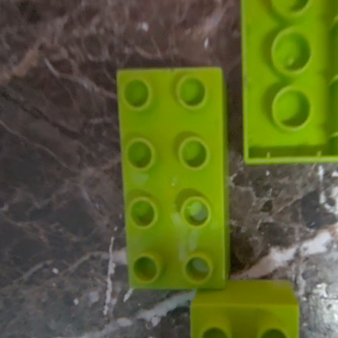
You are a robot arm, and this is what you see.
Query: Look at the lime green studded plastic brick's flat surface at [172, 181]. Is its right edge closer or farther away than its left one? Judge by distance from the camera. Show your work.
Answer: Normal (right, down, forward): [-0.28, -0.04, -0.96]
Result: Closer.
